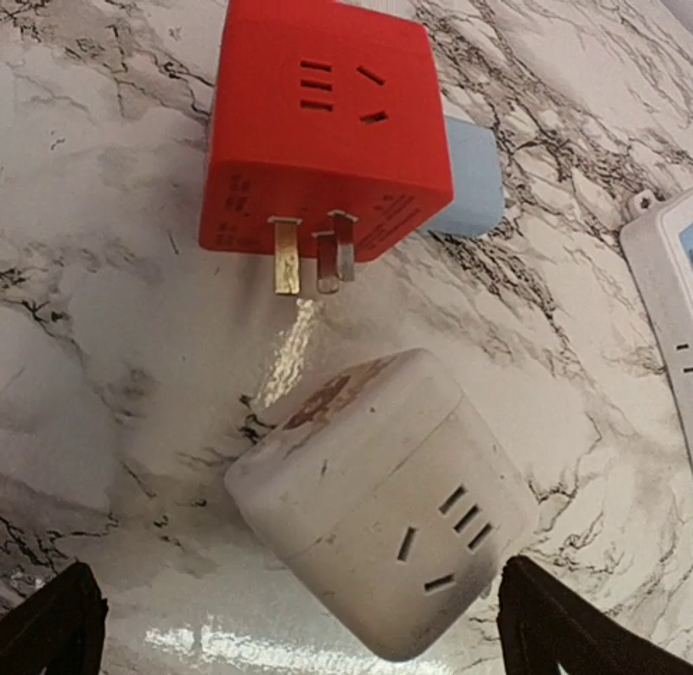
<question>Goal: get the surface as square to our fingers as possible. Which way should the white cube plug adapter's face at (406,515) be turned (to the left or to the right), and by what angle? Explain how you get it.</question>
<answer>Normal (right, down, forward): x=0.34, y=-0.17, z=-0.93
Fingers: x=-0.09, y=-0.40, z=0.91
Result: Turn it 17° to the left</answer>
